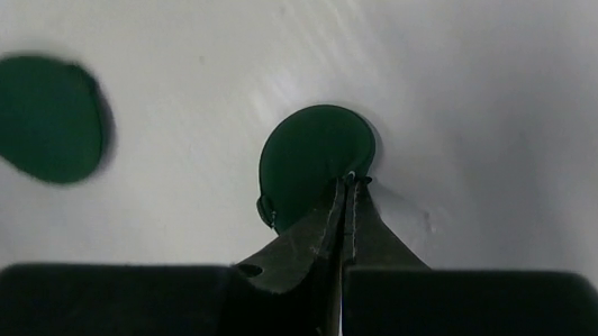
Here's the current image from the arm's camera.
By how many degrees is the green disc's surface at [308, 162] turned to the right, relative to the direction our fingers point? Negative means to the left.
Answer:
-9
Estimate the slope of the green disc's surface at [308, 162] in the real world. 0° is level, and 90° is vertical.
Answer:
10 degrees.
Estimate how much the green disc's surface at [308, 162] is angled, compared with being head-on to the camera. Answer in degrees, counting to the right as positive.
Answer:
-14
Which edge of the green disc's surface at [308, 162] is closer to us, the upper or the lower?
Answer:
Upper.
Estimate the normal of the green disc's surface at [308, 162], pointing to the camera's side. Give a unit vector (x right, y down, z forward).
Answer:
(-0.26, 0.19, -0.94)
